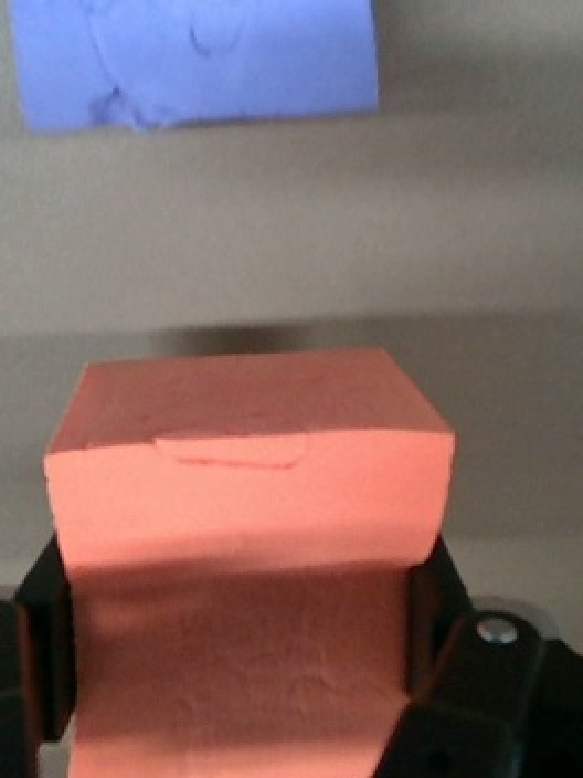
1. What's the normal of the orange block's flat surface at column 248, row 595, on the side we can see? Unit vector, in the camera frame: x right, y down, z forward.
[0.08, 0.36, -0.93]
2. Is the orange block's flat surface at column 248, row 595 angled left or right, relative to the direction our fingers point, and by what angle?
Right by 6°
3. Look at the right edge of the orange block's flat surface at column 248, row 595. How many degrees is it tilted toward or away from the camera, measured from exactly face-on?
Away from the camera by 3°
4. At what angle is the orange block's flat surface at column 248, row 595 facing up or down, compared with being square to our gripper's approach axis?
Down by 7°
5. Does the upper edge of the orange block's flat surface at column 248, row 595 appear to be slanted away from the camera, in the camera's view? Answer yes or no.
No
